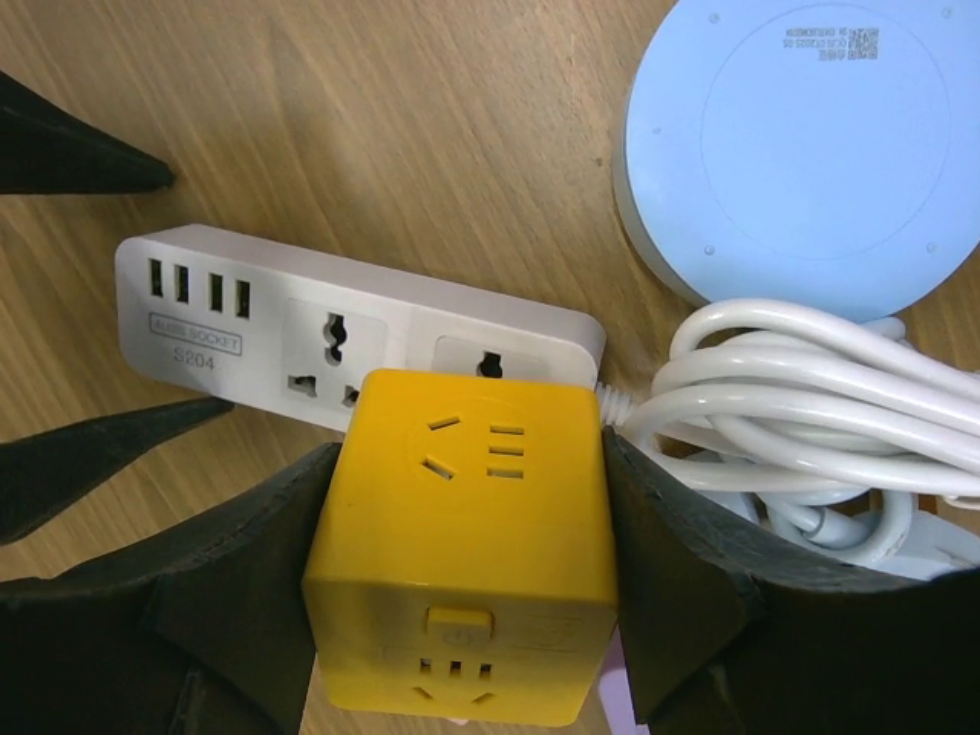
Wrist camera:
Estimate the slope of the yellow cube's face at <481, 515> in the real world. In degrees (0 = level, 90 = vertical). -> 61 degrees
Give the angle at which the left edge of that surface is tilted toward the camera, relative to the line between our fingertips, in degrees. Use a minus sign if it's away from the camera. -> 4
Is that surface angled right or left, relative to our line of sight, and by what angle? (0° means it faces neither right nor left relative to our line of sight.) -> right by 3 degrees
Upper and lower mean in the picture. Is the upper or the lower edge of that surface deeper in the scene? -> upper
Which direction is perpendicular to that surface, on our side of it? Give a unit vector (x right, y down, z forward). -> (0.06, -0.73, -0.68)
